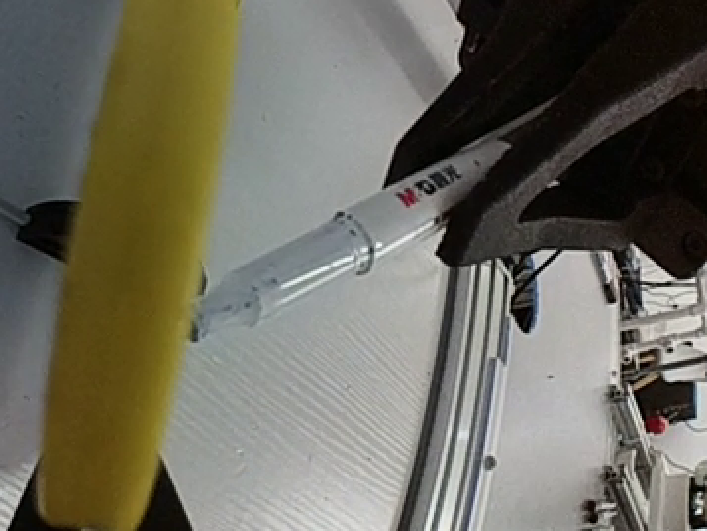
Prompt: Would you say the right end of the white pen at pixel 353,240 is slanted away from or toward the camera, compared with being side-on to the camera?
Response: Away.

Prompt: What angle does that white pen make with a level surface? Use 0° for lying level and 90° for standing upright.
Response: 21°.

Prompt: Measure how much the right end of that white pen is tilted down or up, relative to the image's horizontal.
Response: Up by 29°.

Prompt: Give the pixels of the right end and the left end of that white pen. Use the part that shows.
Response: 513,145 and 187,324

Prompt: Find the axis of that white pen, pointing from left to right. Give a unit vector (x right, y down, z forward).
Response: [0.71, -0.39, 0.58]

